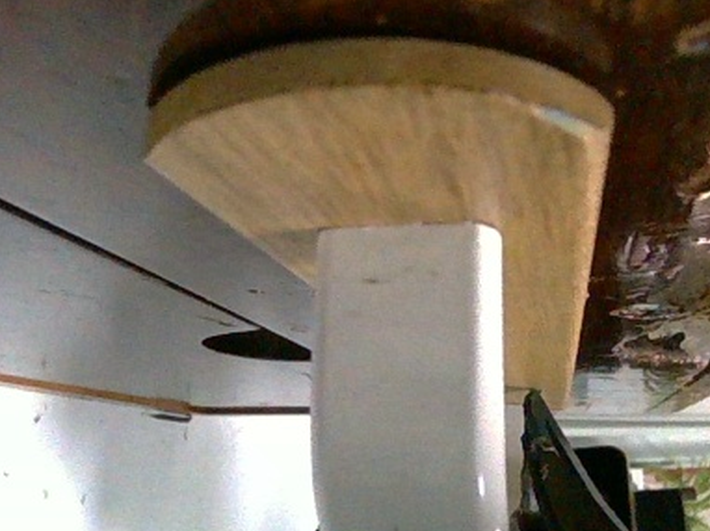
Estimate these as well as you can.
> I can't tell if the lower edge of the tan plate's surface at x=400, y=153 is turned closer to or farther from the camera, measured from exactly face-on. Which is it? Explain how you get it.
Normal (right, down, forward): [-0.04, 0.93, -0.36]
Result: Farther.
